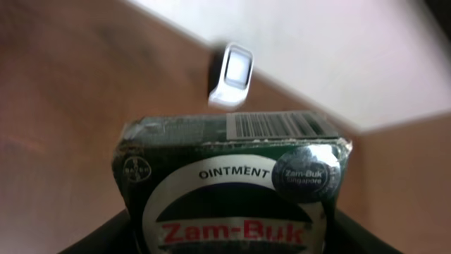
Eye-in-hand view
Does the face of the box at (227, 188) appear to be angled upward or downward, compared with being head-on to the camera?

down

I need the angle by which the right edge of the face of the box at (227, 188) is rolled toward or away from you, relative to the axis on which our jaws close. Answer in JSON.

{"direction": "none", "degrees": 0}

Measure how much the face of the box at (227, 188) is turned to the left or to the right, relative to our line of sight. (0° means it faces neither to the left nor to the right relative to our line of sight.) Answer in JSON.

{"direction": "none", "degrees": 0}

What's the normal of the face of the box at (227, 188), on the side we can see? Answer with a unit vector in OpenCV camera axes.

(0.00, 0.33, -0.94)

